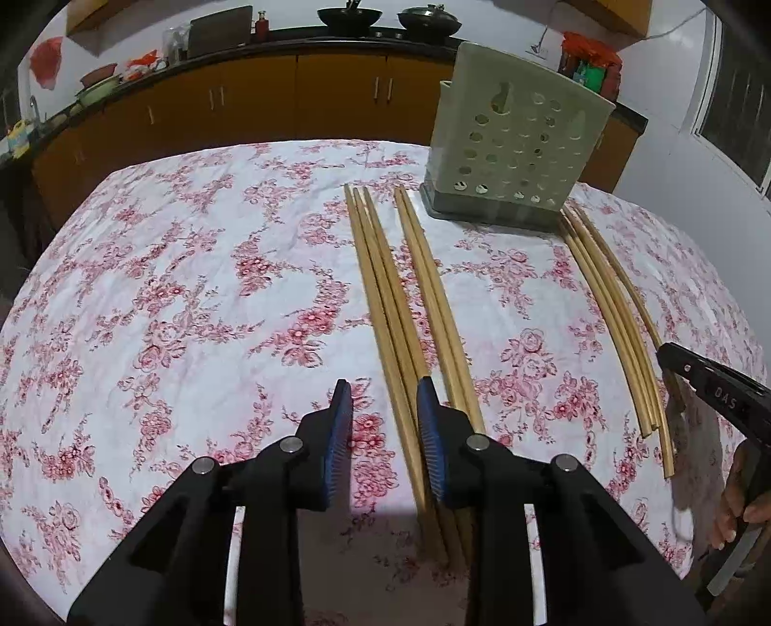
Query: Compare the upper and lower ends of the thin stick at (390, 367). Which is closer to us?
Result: The lower end.
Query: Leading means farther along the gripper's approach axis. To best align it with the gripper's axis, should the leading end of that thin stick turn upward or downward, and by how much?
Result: Turn it 38 degrees downward.
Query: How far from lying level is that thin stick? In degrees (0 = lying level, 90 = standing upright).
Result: 0 degrees.
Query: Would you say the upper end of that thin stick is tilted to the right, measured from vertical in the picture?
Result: No.
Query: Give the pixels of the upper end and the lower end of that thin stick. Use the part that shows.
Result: (347, 185) and (434, 546)
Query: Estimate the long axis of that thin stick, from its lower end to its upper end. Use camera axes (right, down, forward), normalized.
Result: [-0.21, -0.79, 0.58]
